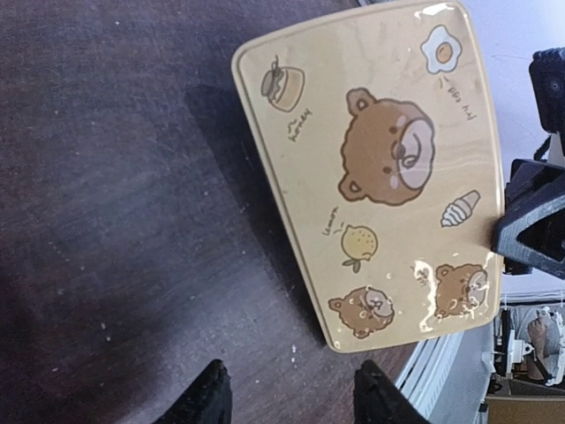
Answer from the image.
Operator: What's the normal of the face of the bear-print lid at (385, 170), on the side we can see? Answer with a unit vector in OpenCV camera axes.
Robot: x=-0.19, y=0.38, z=-0.91
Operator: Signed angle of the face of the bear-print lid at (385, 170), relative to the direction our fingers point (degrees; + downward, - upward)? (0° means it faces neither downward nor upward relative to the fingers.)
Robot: 0
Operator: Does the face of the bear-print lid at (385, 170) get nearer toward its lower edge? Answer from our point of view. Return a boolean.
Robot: False
